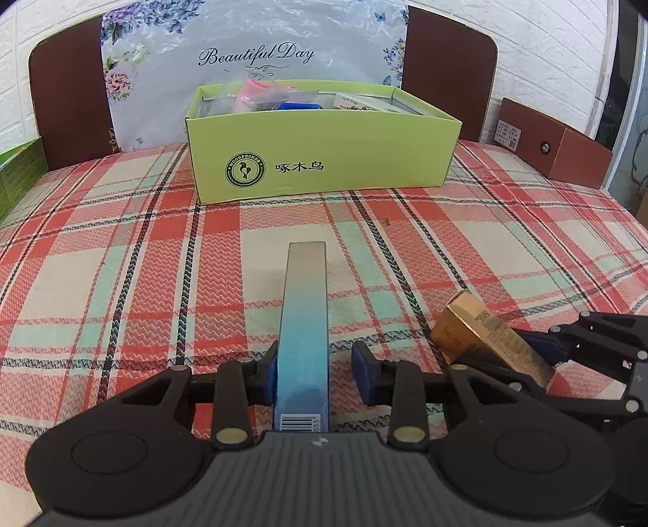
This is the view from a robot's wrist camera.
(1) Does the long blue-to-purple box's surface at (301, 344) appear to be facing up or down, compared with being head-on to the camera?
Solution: up
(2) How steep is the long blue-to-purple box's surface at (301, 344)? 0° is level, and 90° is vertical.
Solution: 2 deg
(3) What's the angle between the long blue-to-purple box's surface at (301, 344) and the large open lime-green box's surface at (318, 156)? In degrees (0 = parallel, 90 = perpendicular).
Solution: 86 deg
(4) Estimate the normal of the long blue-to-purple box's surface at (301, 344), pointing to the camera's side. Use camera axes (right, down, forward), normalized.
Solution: (0.05, -0.75, -0.66)
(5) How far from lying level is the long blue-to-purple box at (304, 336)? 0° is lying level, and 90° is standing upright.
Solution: 2 deg
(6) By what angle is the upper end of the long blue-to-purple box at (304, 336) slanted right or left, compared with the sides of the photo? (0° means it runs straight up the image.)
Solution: right by 2 deg
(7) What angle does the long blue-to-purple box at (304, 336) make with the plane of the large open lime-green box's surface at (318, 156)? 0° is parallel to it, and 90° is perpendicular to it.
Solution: 73 deg
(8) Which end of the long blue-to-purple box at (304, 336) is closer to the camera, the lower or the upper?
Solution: the lower end
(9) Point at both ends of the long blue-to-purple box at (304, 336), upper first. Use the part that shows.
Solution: (308, 241) and (300, 431)
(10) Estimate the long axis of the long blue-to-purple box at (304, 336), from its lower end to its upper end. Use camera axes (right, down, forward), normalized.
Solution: (-0.01, -0.66, 0.75)
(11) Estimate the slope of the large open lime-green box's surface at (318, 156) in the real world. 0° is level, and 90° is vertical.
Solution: 88 deg
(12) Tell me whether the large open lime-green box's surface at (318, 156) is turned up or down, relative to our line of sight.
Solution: down
